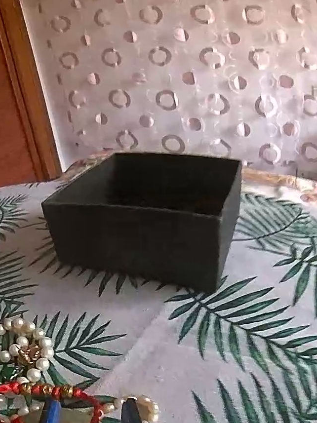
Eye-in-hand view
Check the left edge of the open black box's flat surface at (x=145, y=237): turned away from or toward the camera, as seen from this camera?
Away
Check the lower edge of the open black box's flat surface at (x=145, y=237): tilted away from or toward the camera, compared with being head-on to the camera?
Away
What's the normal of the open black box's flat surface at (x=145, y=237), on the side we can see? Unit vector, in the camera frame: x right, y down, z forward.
(-0.33, 0.44, -0.83)
